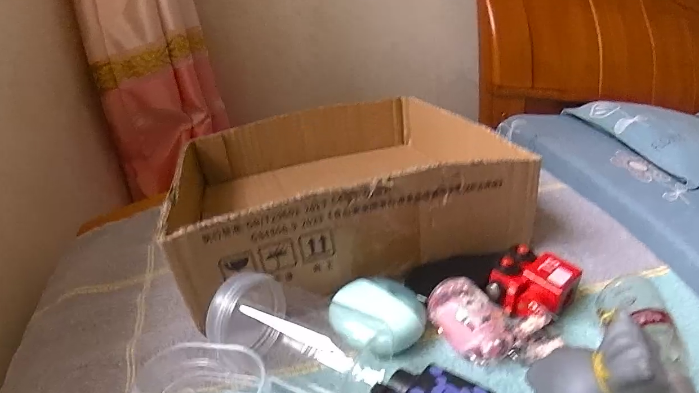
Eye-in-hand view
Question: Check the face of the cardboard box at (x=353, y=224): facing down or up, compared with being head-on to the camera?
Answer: Down.

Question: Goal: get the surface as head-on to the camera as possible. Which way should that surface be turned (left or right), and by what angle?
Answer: Turn it 20 deg left.

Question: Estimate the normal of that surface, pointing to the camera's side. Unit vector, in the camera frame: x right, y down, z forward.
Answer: [0.30, 0.37, -0.88]

